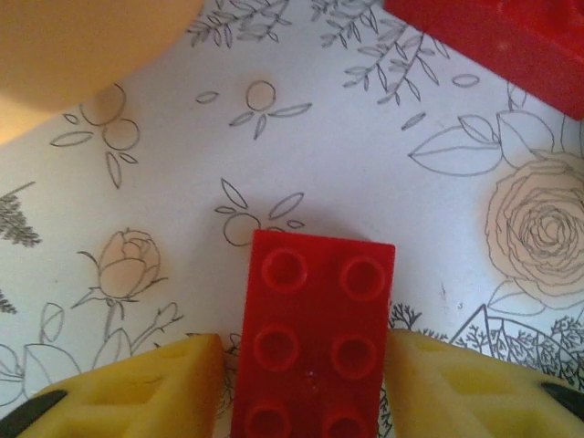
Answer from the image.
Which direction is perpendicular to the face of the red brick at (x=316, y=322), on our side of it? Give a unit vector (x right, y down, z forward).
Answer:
(0.00, -0.01, -1.00)
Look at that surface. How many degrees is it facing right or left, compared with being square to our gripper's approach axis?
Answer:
1 deg right.
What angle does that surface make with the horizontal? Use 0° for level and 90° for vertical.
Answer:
2 deg.
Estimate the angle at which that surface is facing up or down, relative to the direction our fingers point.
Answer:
26 deg up.
